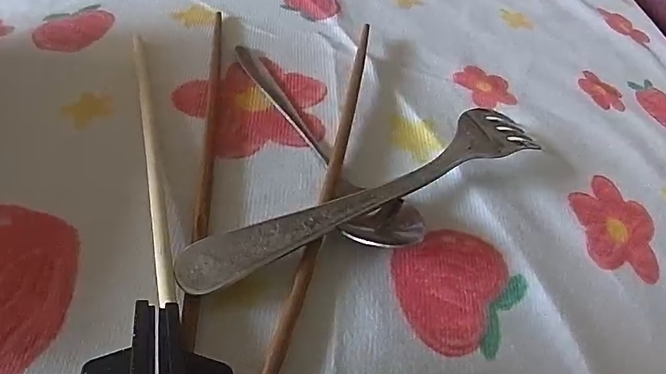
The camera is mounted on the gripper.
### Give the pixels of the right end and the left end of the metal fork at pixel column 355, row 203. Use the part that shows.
column 525, row 114 and column 178, row 284

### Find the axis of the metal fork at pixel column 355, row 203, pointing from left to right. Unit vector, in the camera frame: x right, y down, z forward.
x=0.82, y=-0.37, z=0.43

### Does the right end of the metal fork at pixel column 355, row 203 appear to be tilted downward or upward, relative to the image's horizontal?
up

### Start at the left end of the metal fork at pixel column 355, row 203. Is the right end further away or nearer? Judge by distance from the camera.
further away

